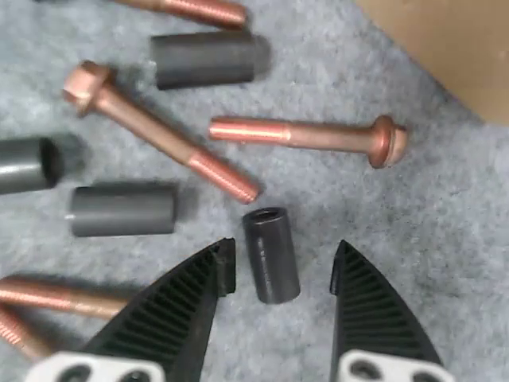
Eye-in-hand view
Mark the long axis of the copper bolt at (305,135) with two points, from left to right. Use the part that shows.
(208,126) and (407,144)
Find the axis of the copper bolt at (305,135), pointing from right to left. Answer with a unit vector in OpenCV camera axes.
(-0.99, -0.07, -0.12)
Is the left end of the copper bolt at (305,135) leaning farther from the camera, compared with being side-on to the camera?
no
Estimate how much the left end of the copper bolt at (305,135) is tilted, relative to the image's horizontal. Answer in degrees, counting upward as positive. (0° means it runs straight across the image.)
5
